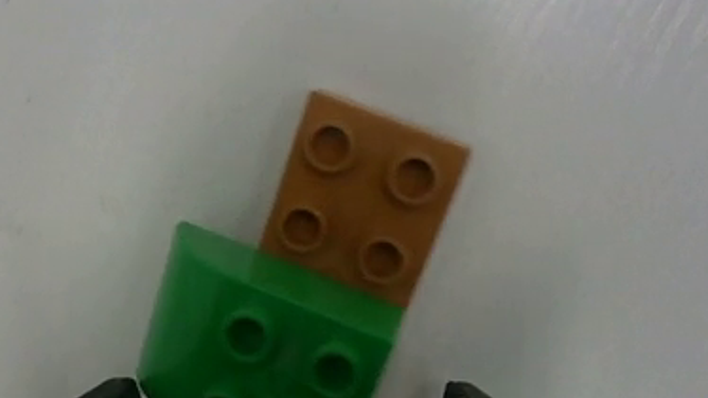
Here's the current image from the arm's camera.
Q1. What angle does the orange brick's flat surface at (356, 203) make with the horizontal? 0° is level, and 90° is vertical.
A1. 5 degrees

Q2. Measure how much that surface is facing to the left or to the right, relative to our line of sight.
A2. Left by 3 degrees

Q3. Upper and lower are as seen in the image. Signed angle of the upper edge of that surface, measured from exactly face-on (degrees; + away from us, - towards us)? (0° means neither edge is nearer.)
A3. -6

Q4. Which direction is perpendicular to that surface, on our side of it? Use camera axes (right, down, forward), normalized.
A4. [-0.06, 0.10, -0.99]

